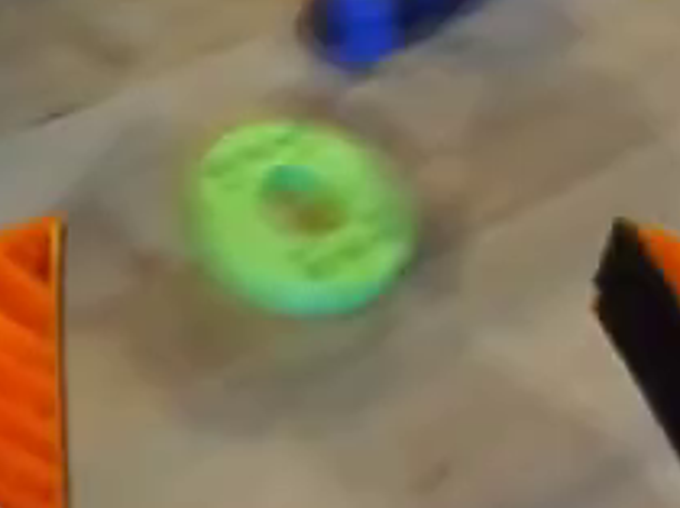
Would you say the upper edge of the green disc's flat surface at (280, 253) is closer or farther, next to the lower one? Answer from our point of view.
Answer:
farther
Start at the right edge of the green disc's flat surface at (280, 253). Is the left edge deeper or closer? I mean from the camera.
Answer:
closer
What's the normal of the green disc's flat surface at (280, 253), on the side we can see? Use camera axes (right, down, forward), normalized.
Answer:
(0.32, -0.58, -0.75)
